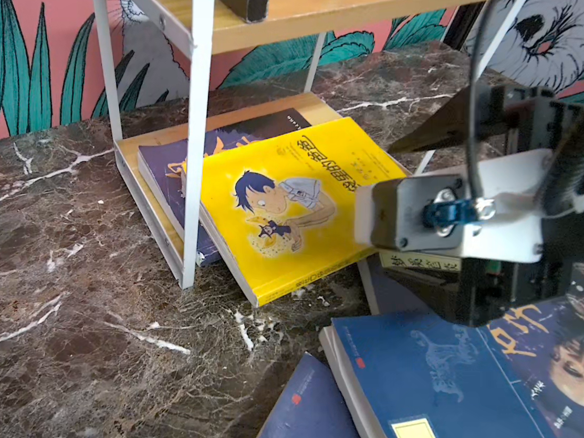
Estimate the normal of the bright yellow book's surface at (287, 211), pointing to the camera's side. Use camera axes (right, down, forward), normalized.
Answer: [0.30, -0.63, -0.71]
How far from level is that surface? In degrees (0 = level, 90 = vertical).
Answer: 8 degrees
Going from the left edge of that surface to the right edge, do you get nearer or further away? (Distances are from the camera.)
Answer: further away
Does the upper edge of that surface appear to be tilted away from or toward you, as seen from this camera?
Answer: away
